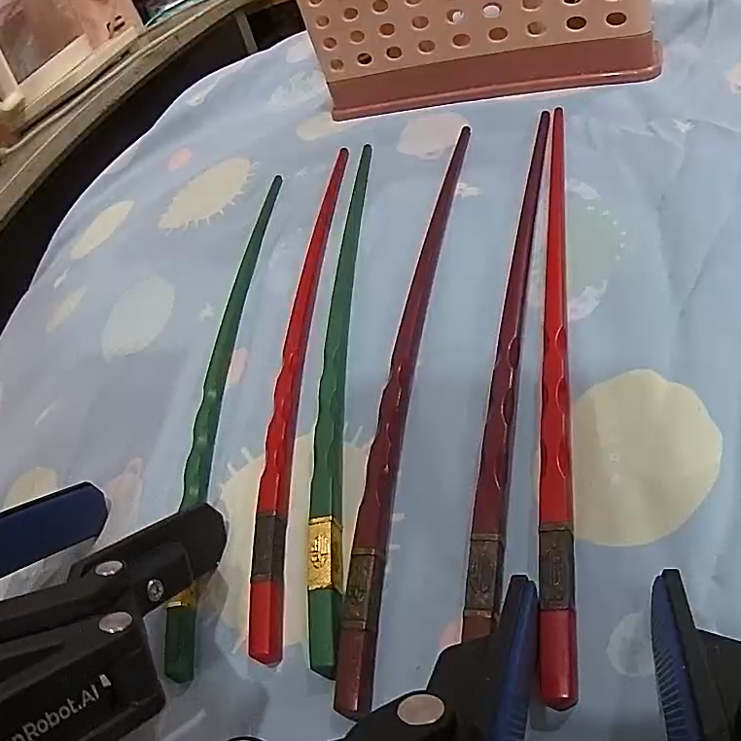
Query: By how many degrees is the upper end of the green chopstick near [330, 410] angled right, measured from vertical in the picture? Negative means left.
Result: 4
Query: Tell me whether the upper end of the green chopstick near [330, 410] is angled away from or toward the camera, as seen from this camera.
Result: away
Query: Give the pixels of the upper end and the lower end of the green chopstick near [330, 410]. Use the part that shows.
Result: [367, 145] and [329, 679]
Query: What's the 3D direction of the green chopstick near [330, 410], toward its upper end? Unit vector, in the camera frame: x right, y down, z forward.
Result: [0.02, -0.73, 0.68]
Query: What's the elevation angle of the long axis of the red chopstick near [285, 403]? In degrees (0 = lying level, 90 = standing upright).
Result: 1 degree
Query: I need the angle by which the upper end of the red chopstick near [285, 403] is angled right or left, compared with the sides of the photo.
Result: 9 degrees right
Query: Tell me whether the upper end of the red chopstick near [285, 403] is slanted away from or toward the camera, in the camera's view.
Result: away
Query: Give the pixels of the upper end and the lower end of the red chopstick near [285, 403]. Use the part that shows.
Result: [345, 149] and [264, 664]
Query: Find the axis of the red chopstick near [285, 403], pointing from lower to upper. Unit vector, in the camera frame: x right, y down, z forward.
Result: [0.05, -0.74, 0.67]
